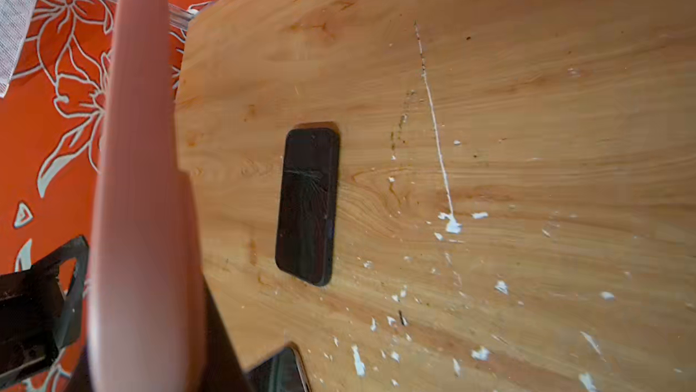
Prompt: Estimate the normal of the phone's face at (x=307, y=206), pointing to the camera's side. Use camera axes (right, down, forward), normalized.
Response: (-0.65, -0.13, -0.75)

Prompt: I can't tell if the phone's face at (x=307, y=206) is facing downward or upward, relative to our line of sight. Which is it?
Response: Upward.

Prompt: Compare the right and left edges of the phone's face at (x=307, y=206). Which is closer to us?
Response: The right edge.

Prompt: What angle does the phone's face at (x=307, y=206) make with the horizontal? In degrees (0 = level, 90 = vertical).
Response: 1 degree.

